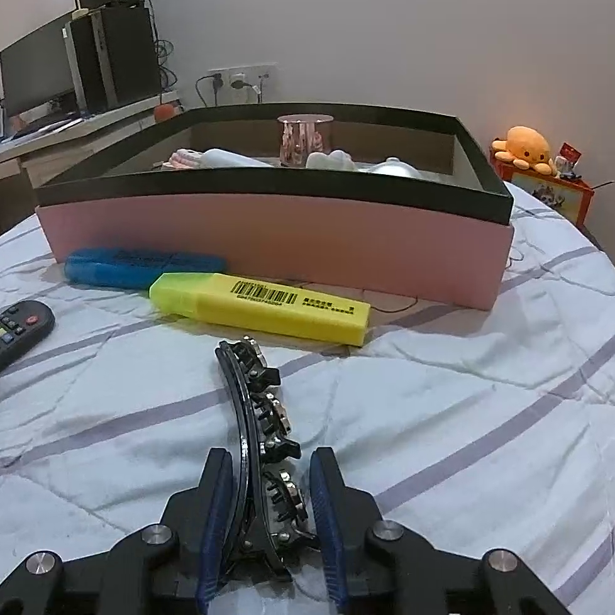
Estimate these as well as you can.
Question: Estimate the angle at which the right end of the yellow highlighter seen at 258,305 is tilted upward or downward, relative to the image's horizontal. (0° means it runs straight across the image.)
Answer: Downward by 9°

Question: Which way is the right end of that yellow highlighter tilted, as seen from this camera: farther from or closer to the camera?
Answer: Closer to the camera

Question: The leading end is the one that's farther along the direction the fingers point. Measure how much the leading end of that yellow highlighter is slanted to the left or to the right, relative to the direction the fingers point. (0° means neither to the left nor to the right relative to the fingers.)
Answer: To the left by 72°

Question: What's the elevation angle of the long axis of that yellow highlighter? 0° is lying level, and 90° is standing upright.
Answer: 2°

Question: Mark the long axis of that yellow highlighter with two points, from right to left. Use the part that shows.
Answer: 367,325 and 149,289

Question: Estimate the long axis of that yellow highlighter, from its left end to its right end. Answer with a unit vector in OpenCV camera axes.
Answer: x=0.97, y=0.17, z=-0.19

